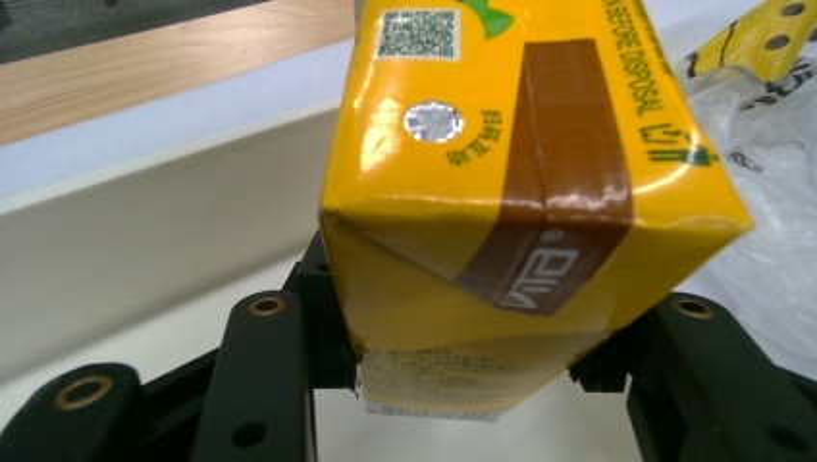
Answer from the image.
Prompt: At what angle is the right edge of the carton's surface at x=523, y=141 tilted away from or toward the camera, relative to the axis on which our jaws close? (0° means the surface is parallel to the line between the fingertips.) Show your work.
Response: Normal (right, down, forward): (0.02, -0.46, -0.89)
Line between the fingertips: (1.00, 0.00, 0.00)
Result: Away from the camera by 1 deg.

